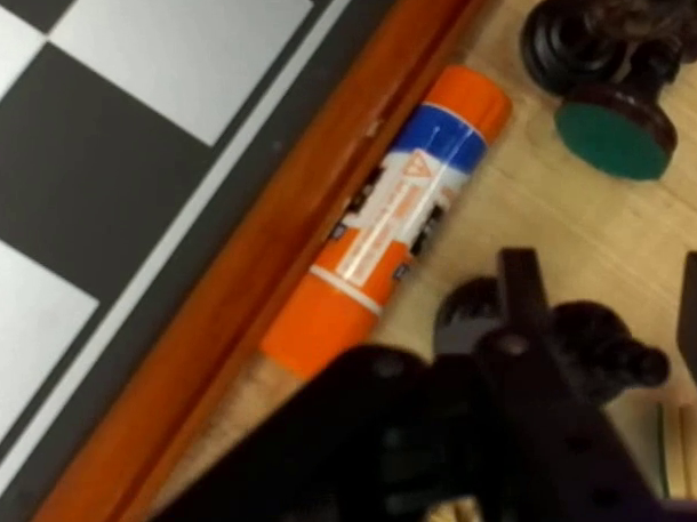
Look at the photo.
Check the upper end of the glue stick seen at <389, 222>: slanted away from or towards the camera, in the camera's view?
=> Away from the camera.
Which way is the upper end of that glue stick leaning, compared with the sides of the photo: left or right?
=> Right.
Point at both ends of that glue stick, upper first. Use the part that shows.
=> <484, 76> and <292, 372>
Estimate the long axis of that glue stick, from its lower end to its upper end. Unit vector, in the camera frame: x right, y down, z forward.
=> x=0.54, y=-0.84, z=0.09
